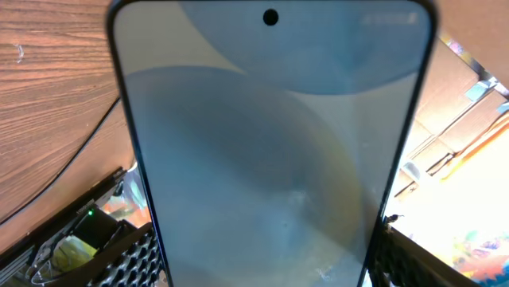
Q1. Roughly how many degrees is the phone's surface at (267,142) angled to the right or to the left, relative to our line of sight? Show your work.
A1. Normal (right, down, forward): (-0.04, 0.41, -0.91)
Result: 0 deg

